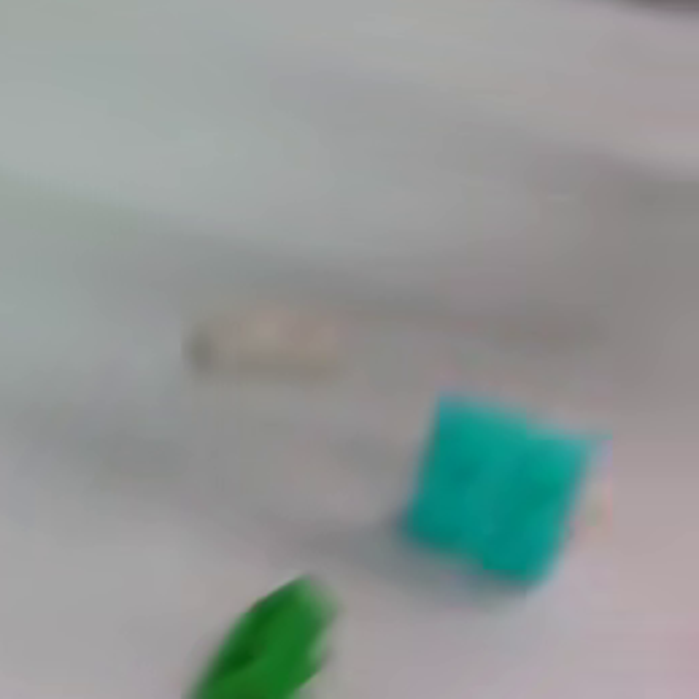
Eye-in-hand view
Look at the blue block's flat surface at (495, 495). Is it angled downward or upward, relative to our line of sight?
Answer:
down
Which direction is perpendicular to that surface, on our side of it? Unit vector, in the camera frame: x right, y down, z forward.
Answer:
x=-0.22, y=0.36, z=-0.90
